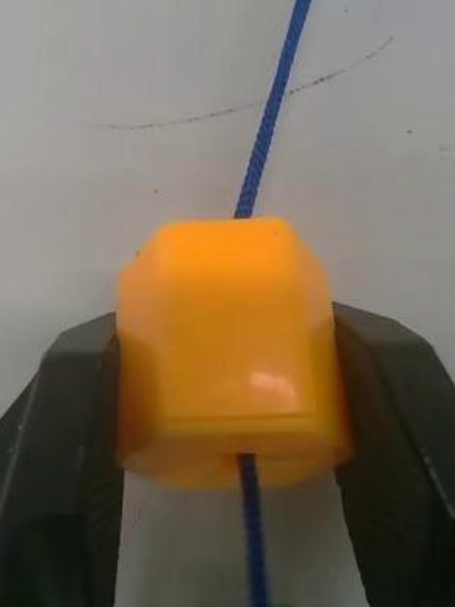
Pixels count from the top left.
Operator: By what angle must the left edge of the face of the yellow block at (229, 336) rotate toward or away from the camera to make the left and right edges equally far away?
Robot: Turn it away from the camera by 2 deg.
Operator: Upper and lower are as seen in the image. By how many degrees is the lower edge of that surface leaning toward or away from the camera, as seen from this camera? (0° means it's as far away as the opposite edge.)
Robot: Toward the camera by 21 deg.
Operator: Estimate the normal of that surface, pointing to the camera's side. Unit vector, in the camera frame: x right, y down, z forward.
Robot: x=0.02, y=-0.41, z=-0.91
